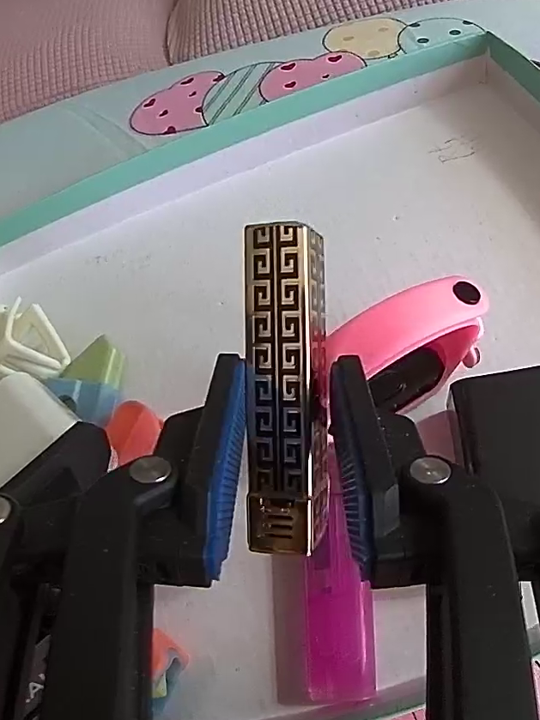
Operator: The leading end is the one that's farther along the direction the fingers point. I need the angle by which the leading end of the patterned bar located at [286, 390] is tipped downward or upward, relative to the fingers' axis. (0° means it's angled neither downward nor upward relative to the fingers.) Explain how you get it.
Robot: Ends: upper [285, 223]; lower [287, 554]
Axis, lower to upper (right, down, forward): x=0.00, y=-1.00, z=0.02
Fingers: x=0.02, y=-0.48, z=0.88
Result: 60° up.
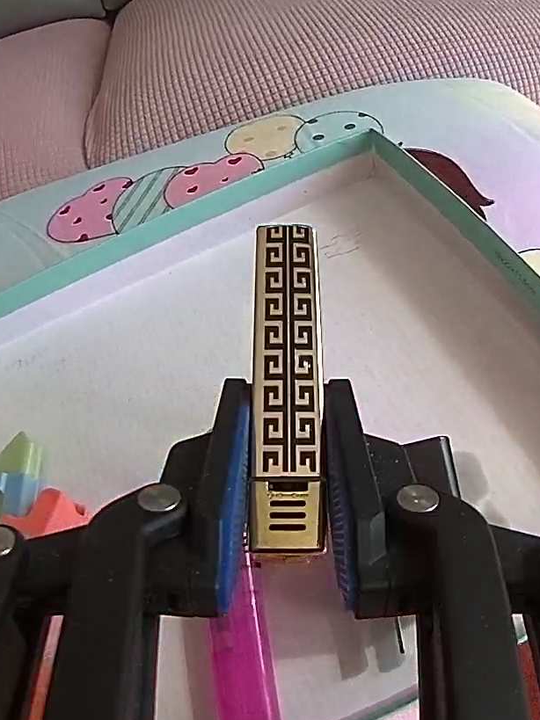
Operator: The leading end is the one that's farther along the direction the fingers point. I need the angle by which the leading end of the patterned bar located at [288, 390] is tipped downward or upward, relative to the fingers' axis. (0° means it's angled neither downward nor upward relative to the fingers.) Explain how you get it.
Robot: Ends: upper [291, 223]; lower [284, 555]
Axis, lower to upper (right, down, forward): x=0.04, y=-0.90, z=0.42
Fingers: x=0.01, y=-0.44, z=0.90
Result: 39° up.
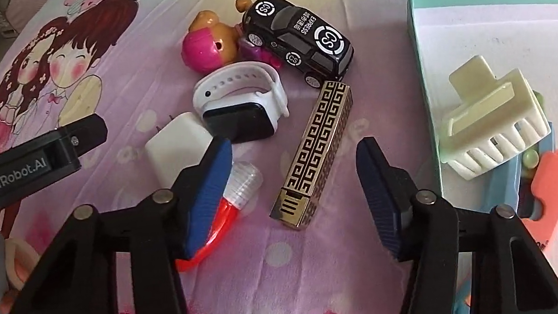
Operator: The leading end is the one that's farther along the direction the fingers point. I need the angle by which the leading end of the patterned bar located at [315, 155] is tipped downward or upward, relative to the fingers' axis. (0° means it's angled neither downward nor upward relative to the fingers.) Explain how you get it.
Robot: Ends: upper [340, 82]; lower [288, 226]
Axis, lower to upper (right, down, forward): x=0.37, y=-0.90, z=0.23
Fingers: x=0.04, y=-0.54, z=0.84
Result: 42° up.
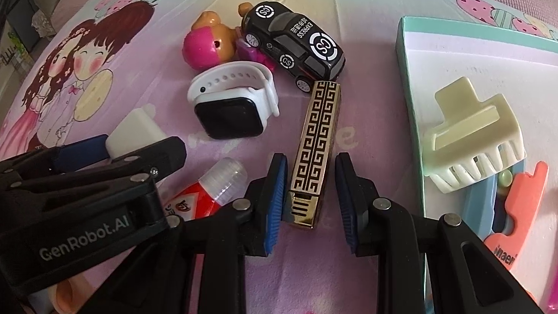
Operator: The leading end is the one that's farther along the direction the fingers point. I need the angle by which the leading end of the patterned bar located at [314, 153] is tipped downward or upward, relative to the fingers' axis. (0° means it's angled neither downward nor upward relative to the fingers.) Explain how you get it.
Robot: Ends: upper [329, 81]; lower [297, 225]
Axis, lower to upper (right, down, forward): x=0.26, y=-0.95, z=0.20
Fingers: x=0.12, y=-0.48, z=0.87
Result: 48° up.
